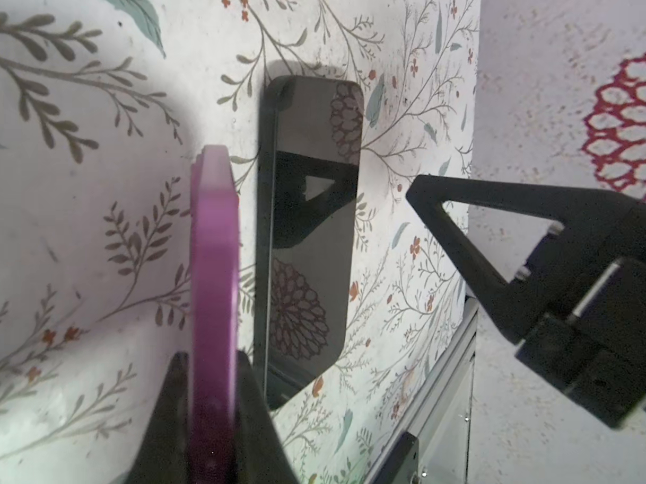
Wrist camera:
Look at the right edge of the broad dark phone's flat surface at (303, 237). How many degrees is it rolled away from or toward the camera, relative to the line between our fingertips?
39° away.
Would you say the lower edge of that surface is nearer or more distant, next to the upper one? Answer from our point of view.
More distant.
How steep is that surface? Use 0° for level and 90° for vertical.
1°.
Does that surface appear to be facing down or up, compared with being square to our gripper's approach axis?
Up.
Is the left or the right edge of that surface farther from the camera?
Right.
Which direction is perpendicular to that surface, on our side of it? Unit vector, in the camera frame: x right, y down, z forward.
x=0.83, y=0.24, z=-0.50
